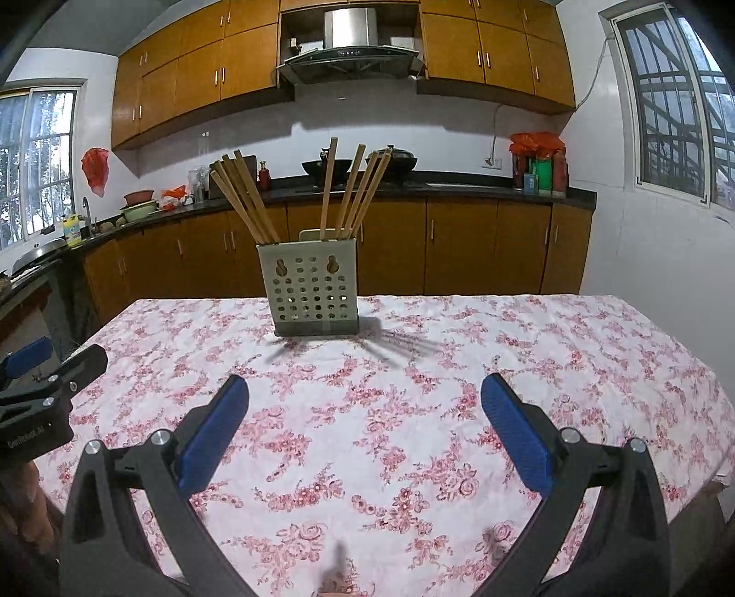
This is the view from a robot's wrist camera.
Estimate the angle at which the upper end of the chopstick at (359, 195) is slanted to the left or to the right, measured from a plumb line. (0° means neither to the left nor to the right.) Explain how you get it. Ends: upper (376, 152); lower (343, 239)
Axis, lower to upper (right, down, forward): x=0.34, y=-0.70, z=-0.63
Up: x=-0.02, y=-0.91, z=-0.42
Result: 22 degrees right
